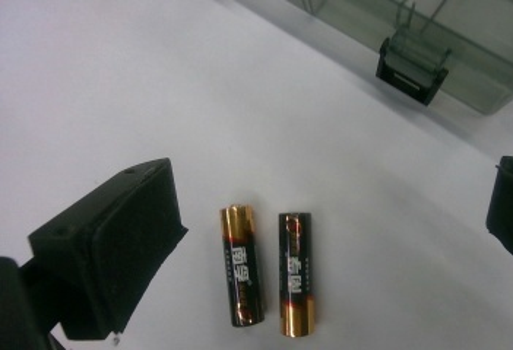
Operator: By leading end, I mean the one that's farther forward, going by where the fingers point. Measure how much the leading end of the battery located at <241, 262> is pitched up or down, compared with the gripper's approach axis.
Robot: 66° up
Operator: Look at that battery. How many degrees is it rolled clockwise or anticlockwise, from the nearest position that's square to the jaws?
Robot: 9° anticlockwise
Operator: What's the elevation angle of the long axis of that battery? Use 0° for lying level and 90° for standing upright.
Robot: 3°
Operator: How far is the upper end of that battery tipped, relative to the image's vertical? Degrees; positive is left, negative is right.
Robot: 6
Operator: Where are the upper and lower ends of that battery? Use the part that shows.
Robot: <235, 204> and <248, 325>
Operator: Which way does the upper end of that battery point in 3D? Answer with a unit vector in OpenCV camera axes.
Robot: [-0.11, -0.99, 0.12]
